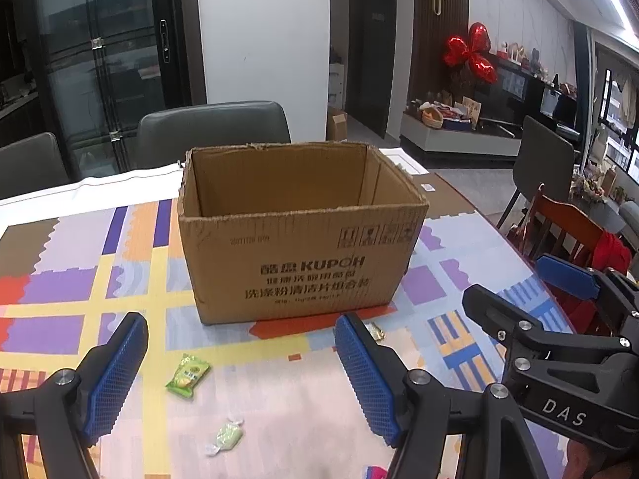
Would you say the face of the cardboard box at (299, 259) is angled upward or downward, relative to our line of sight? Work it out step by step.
Normal (right, down, forward): [0.25, 0.65, -0.72]
Result: down

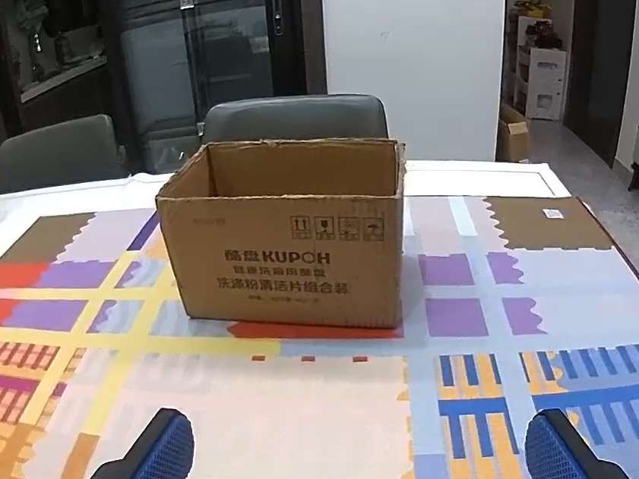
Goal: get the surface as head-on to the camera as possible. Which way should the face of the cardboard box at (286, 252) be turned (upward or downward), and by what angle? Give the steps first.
Normal (right, down, forward): [-0.17, 0.54, -0.83]
Result: turn it up by 35 degrees

